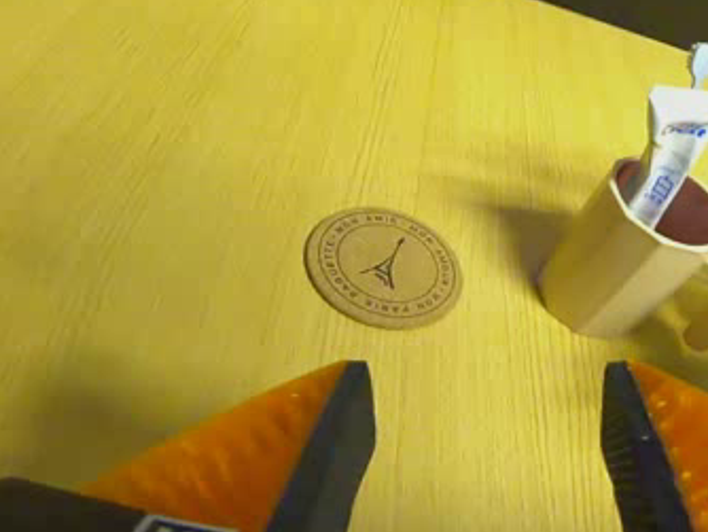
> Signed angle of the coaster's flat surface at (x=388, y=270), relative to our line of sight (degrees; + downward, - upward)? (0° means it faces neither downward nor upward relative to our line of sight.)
-33
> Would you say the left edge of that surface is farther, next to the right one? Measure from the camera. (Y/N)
N
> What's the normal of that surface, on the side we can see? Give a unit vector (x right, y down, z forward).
(0.23, -0.53, -0.81)
